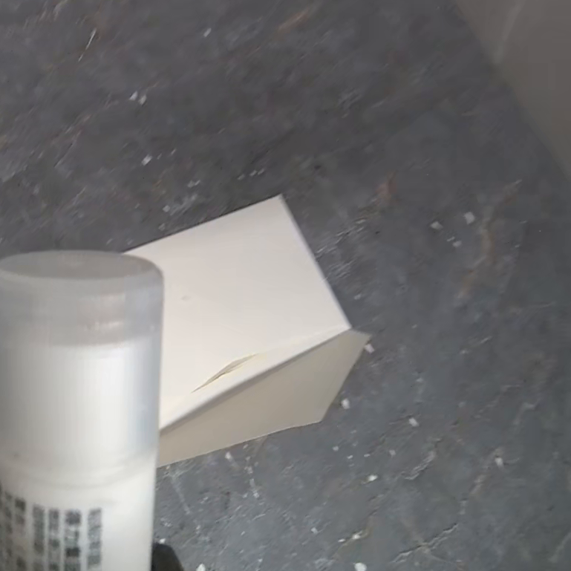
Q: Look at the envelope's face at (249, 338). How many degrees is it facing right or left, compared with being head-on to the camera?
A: 36 degrees right
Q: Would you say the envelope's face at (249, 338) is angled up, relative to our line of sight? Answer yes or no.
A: yes
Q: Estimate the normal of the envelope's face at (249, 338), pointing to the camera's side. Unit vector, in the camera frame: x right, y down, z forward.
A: x=0.61, y=-0.35, z=-0.71
